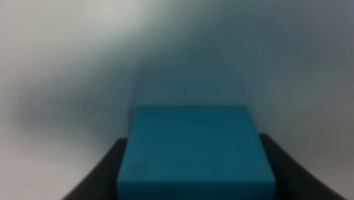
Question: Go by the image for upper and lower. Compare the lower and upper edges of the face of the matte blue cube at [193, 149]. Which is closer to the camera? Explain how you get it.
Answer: Normal (right, down, forward): x=-0.01, y=-0.85, z=-0.53
Result: Lower.

